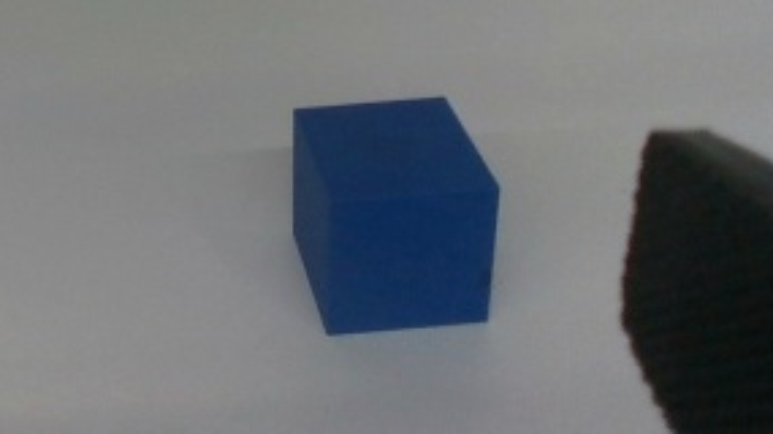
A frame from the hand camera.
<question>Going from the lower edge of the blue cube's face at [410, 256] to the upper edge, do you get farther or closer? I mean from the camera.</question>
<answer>Closer.</answer>
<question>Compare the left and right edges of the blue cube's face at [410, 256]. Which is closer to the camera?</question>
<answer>Left.</answer>
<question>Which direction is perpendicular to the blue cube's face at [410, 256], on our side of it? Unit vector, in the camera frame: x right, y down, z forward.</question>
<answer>x=0.20, y=0.60, z=-0.78</answer>
